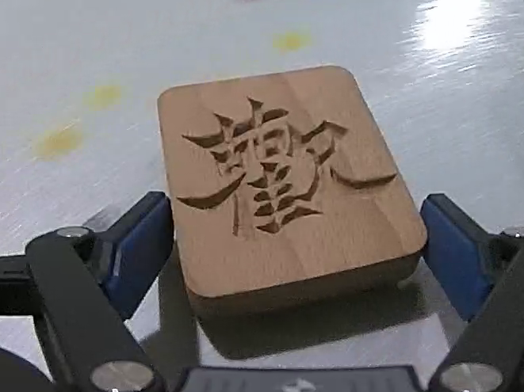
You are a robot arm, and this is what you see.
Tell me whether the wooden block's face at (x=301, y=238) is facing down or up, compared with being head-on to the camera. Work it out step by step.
Normal (right, down, forward): (0.00, -0.54, -0.84)
Result: up
